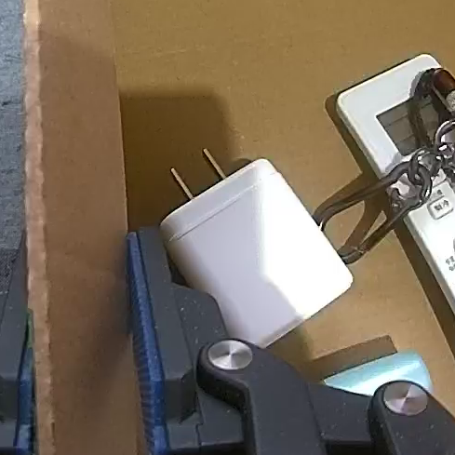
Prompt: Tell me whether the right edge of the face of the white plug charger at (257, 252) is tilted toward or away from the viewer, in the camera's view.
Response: Away from the viewer

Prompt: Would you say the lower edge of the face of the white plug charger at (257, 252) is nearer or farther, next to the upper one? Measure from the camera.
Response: Nearer

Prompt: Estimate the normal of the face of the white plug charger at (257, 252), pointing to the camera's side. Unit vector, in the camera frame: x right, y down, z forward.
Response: x=0.09, y=-0.27, z=-0.96

